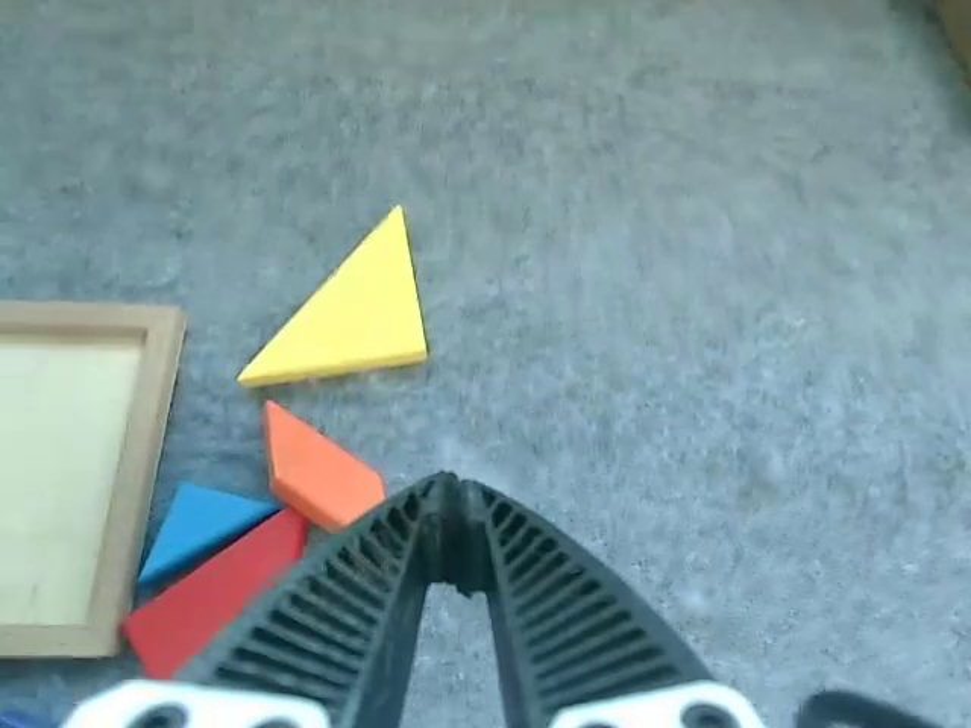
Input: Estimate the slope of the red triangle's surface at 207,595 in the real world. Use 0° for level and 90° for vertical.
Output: 3 degrees.
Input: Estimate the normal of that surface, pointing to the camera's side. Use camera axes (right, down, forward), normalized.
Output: [0.06, -0.37, -0.93]
